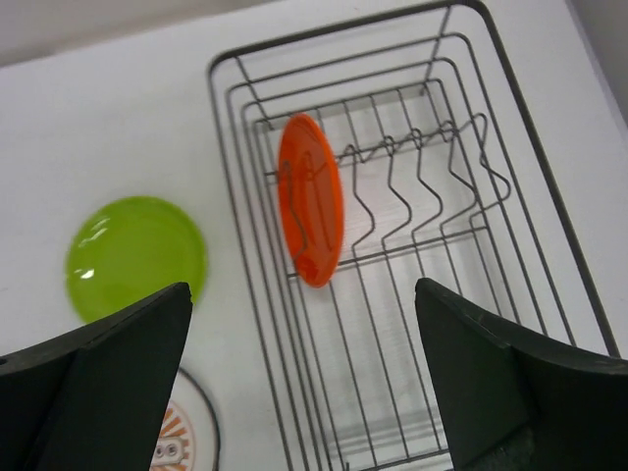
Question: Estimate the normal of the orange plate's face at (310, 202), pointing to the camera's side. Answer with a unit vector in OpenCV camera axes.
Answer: [-0.92, 0.13, -0.37]

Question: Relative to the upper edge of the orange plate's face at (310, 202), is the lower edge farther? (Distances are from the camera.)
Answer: Yes

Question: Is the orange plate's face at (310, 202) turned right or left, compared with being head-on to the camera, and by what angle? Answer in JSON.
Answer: {"direction": "left", "degrees": 68}

